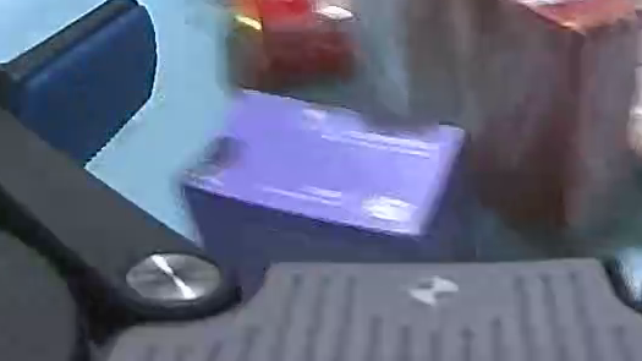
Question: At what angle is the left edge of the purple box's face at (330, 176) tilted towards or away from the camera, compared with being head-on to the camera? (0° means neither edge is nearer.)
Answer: Away by 8 deg

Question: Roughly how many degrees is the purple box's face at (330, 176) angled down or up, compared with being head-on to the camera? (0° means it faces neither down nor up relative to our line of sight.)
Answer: Up by 46 deg

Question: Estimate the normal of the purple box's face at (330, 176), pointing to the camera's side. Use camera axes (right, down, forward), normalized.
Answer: (-0.11, -0.71, -0.69)

